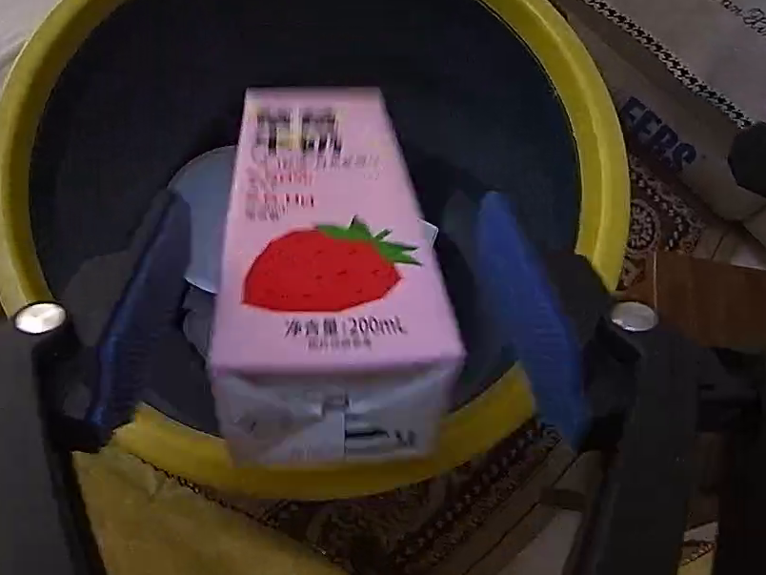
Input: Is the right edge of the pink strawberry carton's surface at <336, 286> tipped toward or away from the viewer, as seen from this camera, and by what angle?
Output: 0°
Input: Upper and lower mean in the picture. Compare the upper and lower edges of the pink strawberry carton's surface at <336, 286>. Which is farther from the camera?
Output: Upper
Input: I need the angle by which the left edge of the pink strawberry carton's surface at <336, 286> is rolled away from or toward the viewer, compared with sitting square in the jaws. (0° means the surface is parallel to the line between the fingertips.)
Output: 1° away
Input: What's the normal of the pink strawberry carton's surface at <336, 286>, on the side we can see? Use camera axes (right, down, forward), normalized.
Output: [0.05, -0.68, -0.73]
